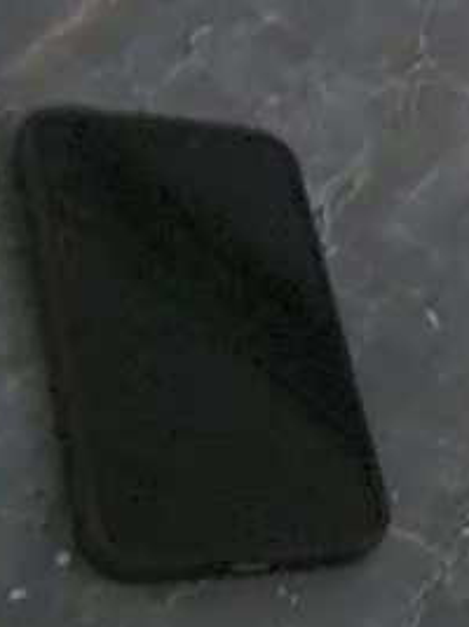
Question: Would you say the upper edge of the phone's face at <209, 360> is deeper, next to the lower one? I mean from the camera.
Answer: Yes

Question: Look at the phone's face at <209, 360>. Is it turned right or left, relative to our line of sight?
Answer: Right

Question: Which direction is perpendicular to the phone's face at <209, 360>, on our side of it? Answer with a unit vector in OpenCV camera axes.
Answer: x=0.27, y=-0.63, z=-0.73

